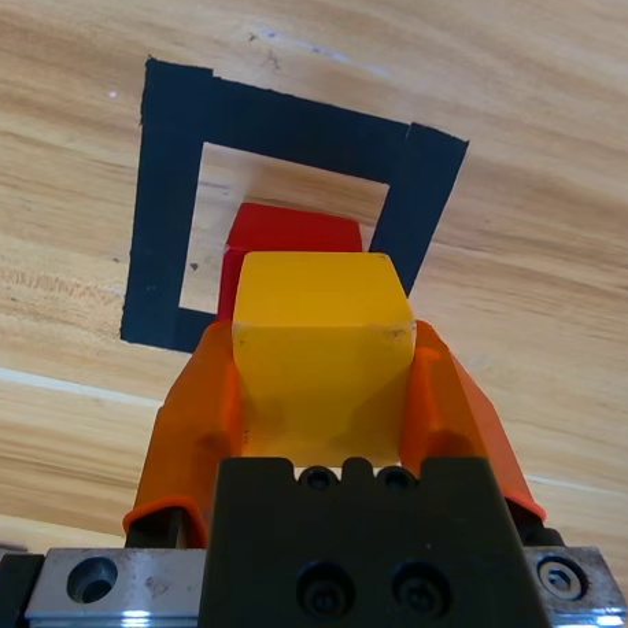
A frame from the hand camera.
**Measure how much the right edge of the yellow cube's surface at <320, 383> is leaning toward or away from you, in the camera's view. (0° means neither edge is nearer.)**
away by 3 deg

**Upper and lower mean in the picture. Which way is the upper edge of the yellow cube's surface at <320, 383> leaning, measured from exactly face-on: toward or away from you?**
toward

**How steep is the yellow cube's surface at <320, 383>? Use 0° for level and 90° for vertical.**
2 deg

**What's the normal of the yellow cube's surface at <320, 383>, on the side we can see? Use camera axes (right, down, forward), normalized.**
(0.03, 0.48, -0.88)

